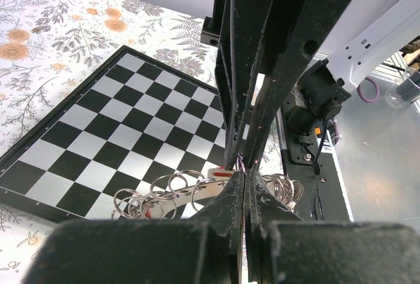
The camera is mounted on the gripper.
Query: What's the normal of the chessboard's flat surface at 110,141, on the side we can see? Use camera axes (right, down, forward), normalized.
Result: [0.22, -0.53, -0.82]
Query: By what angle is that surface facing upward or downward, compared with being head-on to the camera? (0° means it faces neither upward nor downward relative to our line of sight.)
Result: 32° upward
